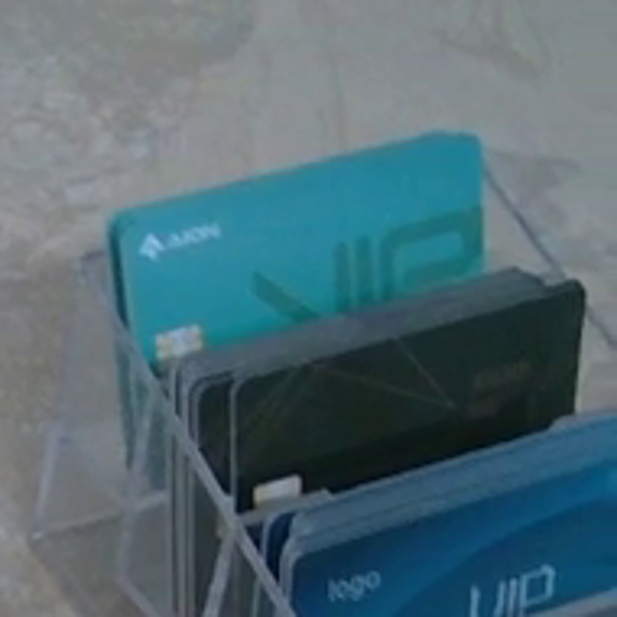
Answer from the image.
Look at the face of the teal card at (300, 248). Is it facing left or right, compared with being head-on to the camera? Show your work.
Normal (right, down, forward): x=0.65, y=-0.17, z=-0.74
Result: right

